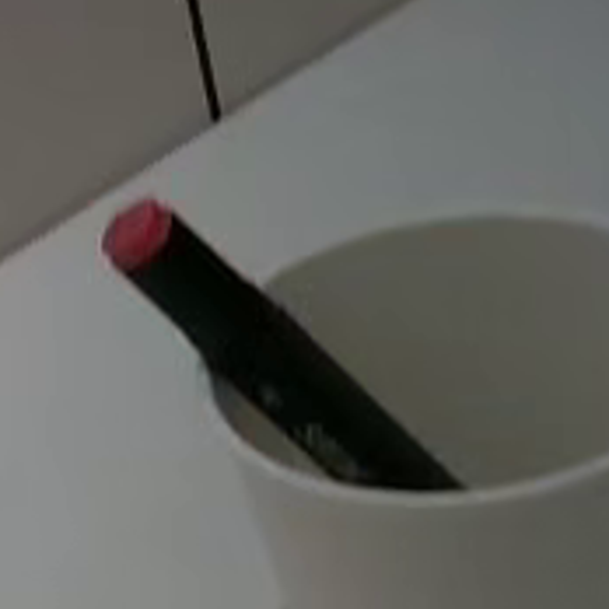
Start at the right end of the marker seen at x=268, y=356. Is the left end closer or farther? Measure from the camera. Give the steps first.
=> Ends: left x=120, y=212; right x=428, y=511
Axis, right to left (right, down, forward): [-0.57, -0.62, -0.54]
Result: closer
